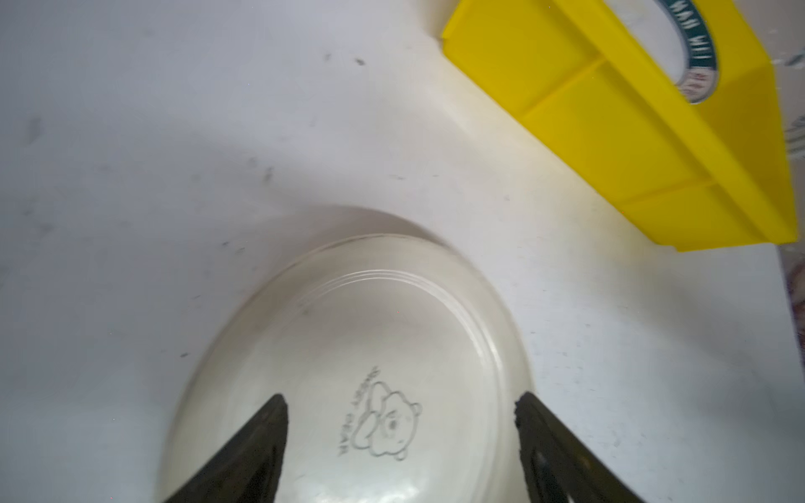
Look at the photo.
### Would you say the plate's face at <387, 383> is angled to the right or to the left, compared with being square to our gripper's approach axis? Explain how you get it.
Normal (right, down, forward): (0.43, -0.17, -0.89)
Fingers: (-0.02, -0.47, 0.88)
Result: right

